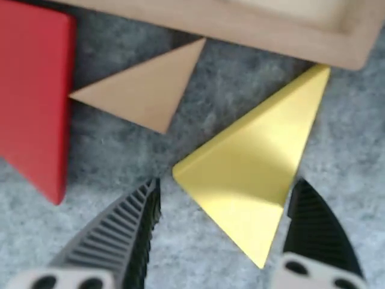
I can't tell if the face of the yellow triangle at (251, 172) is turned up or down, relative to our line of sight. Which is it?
down
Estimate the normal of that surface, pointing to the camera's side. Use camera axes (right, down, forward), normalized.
(0.06, 0.41, -0.91)
